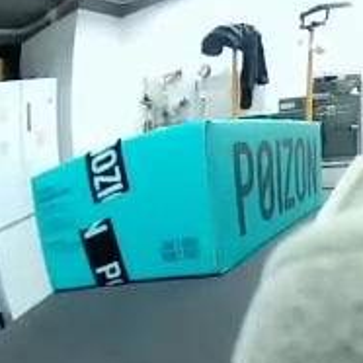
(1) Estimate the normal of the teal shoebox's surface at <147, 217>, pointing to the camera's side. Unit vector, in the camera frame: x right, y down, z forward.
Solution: [-0.52, 0.14, -0.84]
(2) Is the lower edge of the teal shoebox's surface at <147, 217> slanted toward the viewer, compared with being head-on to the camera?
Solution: No
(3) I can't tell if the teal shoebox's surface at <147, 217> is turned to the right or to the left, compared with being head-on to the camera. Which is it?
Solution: To the left
